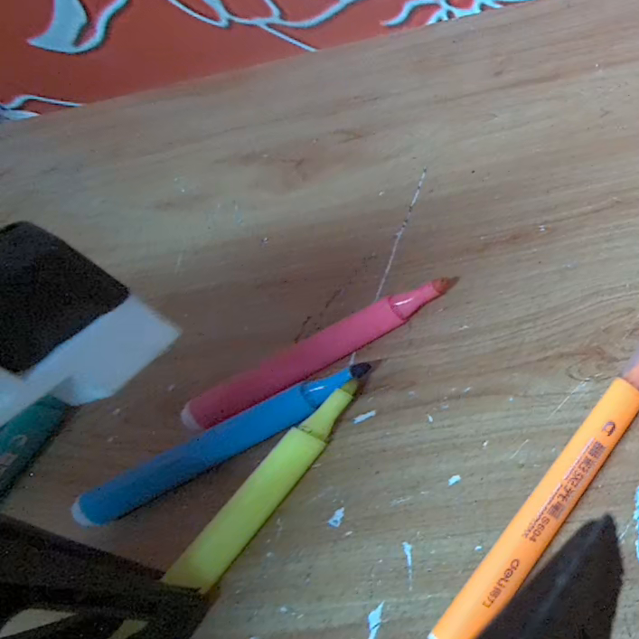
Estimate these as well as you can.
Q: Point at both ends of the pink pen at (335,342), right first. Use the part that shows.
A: (454,277) and (185,424)
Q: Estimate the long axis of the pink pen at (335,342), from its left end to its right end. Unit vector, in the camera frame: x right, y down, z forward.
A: [0.76, -0.46, -0.45]
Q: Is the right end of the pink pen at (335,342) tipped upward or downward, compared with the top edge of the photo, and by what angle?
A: Up by 29 deg.
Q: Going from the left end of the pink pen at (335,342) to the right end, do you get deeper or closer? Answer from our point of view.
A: Closer.
